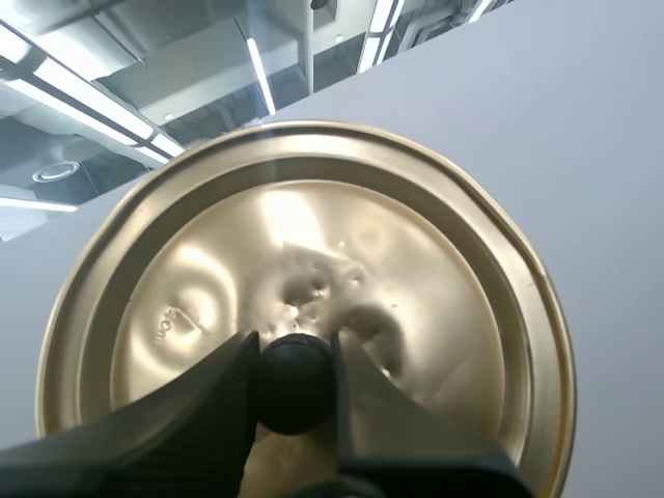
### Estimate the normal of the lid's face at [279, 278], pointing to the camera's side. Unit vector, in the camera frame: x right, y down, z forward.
x=-0.03, y=-0.19, z=-0.98

